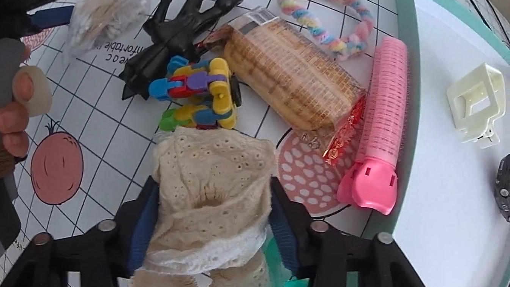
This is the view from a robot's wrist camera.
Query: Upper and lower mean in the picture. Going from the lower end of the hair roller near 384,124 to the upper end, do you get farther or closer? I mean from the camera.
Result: Farther.
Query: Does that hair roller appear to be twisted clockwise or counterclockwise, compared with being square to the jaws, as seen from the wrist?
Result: Clockwise.
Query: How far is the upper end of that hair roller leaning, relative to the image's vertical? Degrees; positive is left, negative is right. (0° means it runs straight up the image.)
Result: -9
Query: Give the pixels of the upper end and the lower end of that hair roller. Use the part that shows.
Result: 391,36 and 362,209
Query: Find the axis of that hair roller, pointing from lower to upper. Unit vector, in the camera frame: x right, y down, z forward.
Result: (0.36, -0.92, 0.17)
